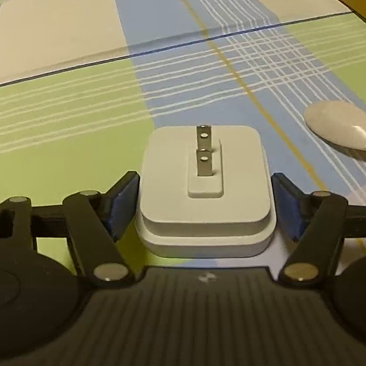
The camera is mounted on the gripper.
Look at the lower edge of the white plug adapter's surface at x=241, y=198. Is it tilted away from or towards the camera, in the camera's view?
Towards.

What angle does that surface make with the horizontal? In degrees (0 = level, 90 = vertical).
2 degrees.

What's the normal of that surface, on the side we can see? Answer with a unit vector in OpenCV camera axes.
(-0.06, -0.54, -0.84)

